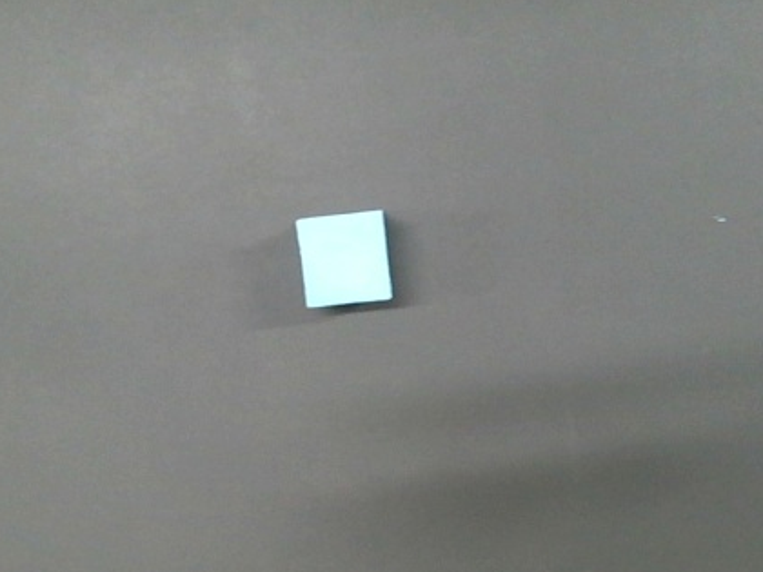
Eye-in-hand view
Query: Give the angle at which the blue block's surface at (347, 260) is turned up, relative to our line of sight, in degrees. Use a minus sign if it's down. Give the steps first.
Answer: Normal (right, down, forward): x=0.04, y=0.09, z=-0.99
Result: -3
